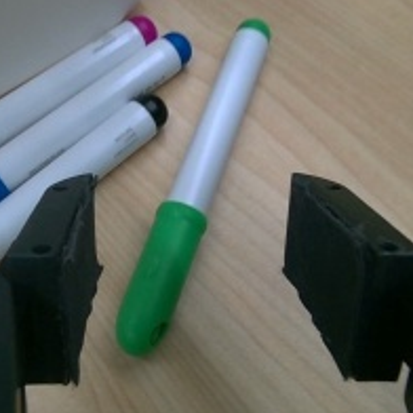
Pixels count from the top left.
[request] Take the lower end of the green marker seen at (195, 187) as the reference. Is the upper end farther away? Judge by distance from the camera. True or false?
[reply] True
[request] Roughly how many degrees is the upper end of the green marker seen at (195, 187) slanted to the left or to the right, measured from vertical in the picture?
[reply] To the right by 21 deg
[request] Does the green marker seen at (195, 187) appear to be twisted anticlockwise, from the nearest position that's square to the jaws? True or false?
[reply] False
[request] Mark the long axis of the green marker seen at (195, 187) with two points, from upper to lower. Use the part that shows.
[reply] (259, 20) and (130, 353)
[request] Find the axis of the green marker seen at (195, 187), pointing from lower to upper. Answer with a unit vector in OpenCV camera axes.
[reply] (0.32, -0.87, 0.36)
